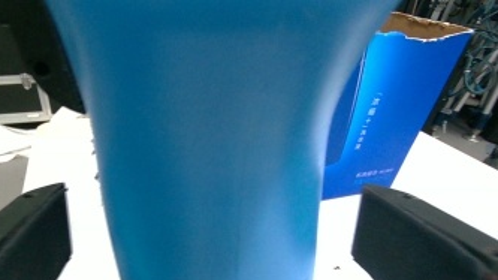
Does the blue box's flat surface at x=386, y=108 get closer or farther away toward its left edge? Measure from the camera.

Closer.

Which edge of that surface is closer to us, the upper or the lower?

The upper edge.

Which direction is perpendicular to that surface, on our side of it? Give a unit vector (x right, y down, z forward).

[0.44, 0.48, -0.76]

